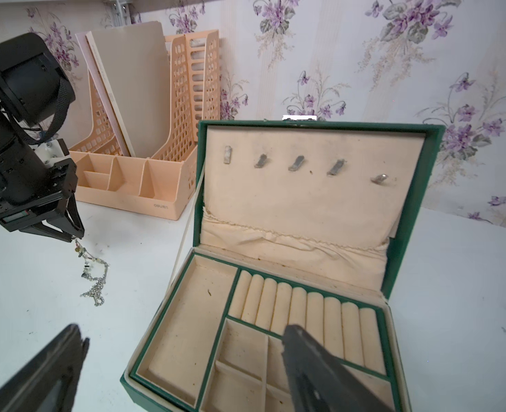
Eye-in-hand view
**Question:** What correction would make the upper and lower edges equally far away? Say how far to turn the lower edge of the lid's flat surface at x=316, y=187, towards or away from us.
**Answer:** turn it 11° towards us

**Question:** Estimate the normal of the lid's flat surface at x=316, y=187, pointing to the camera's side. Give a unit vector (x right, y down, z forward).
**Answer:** [-0.17, 0.25, -0.95]

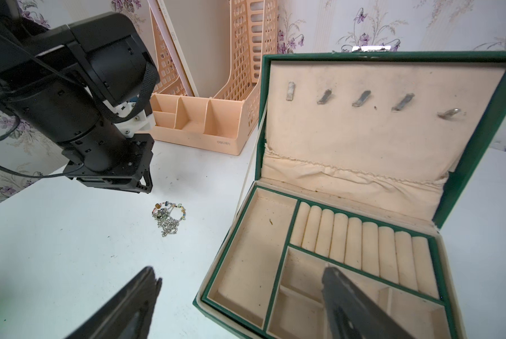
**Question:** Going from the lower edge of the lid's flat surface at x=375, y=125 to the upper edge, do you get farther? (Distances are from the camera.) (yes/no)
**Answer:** no

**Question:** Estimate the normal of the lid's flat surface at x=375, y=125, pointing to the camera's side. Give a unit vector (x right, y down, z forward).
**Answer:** [-0.37, 0.37, -0.85]

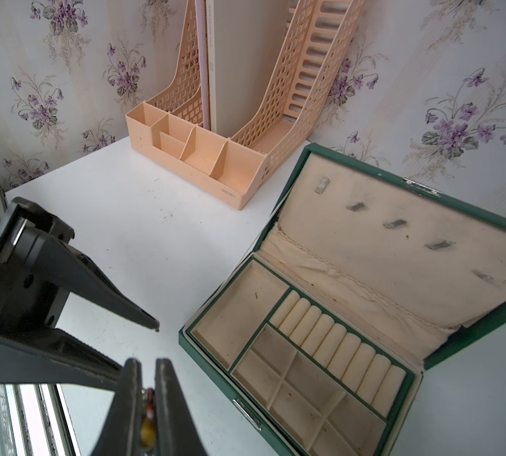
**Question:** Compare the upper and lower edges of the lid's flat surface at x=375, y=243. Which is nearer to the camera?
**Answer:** upper

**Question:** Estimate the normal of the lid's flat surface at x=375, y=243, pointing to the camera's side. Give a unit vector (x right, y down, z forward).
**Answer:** [-0.44, 0.35, -0.83]

